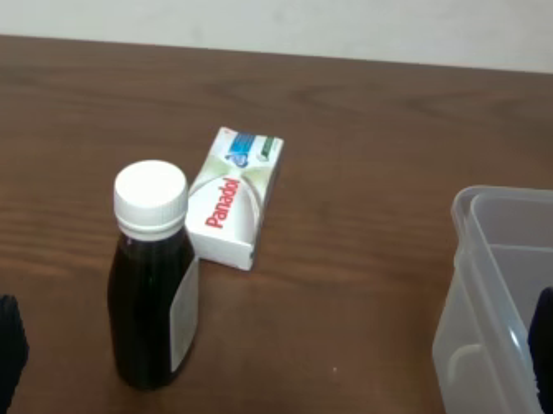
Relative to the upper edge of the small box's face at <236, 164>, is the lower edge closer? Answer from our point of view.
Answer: yes
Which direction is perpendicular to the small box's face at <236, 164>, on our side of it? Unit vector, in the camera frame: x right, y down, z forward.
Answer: (0.16, -0.75, -0.64)
